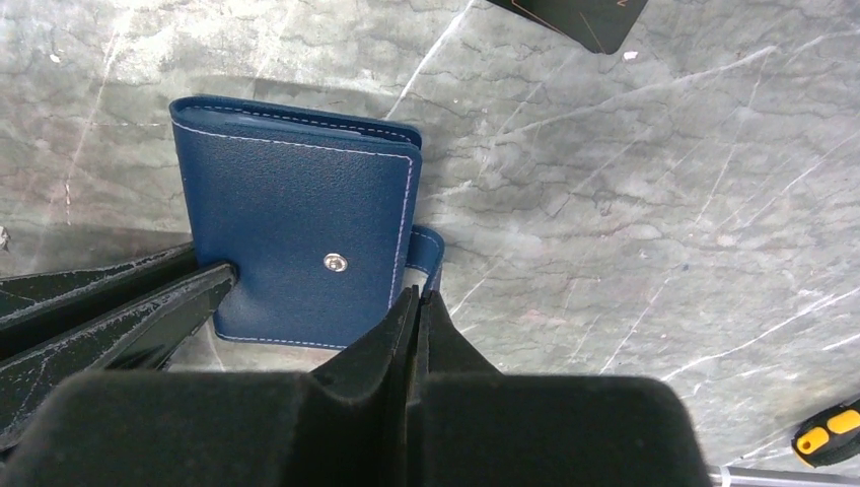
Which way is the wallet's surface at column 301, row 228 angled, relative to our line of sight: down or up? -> down
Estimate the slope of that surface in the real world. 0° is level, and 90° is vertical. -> 3 deg
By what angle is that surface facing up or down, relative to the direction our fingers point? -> up by 12 deg
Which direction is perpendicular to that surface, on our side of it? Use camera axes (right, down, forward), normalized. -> [0.00, 0.62, -0.79]
